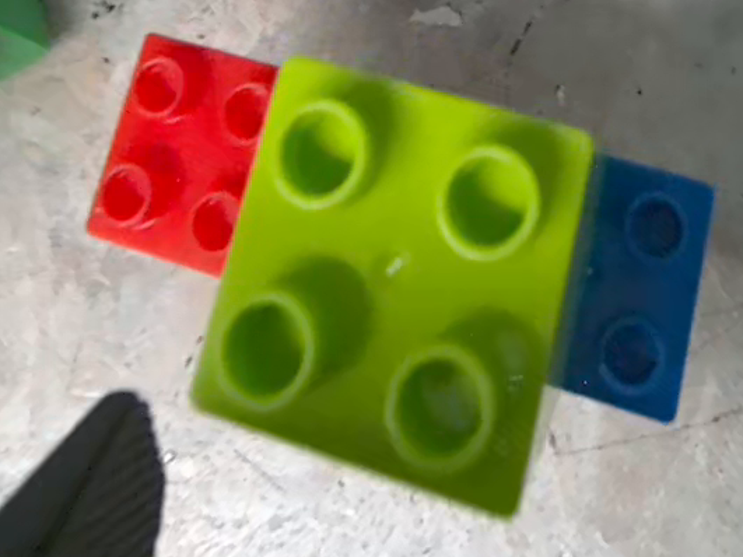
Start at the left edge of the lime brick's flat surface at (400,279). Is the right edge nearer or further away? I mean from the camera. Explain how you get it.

Normal (right, down, forward): [-0.22, 0.08, -0.97]
Result: nearer

